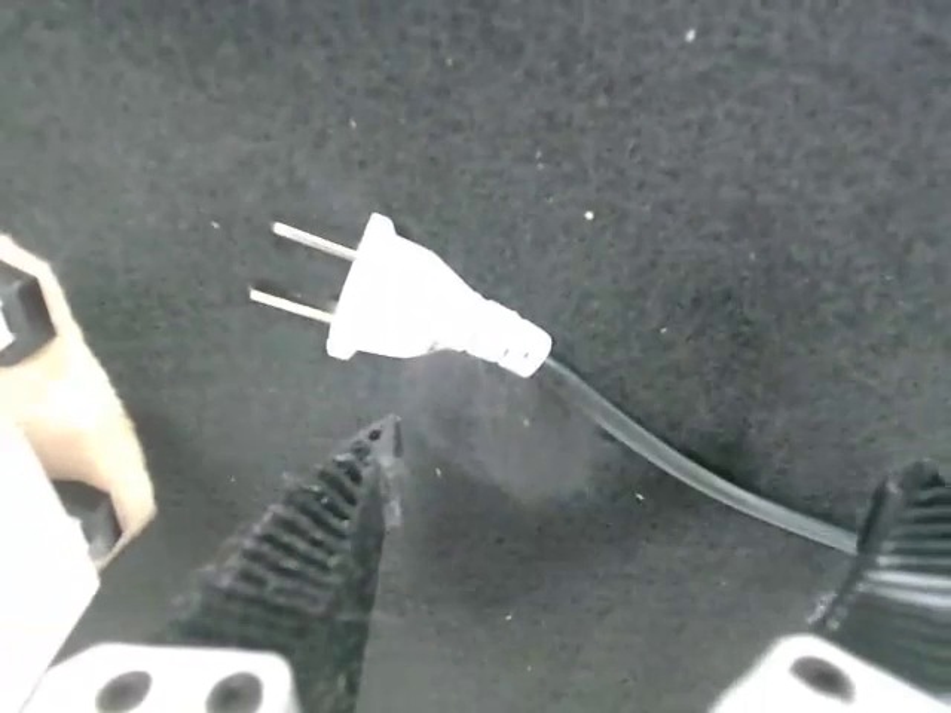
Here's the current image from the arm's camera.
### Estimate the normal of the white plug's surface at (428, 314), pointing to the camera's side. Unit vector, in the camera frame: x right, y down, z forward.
x=0.02, y=0.46, z=-0.89

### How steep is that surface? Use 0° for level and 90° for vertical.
2 degrees.

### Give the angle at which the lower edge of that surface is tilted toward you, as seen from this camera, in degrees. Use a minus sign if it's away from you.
-24

